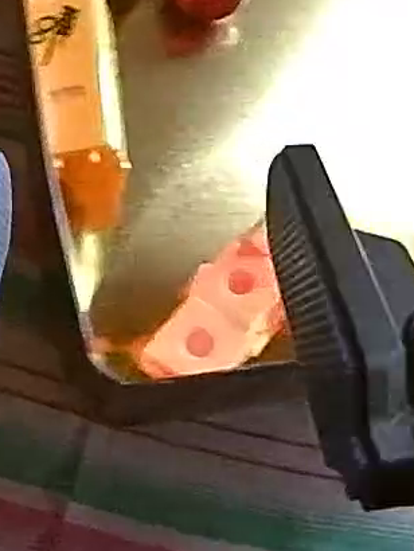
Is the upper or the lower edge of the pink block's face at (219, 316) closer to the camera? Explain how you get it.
Normal (right, down, forward): (0.12, -0.34, -0.93)
Result: Lower.
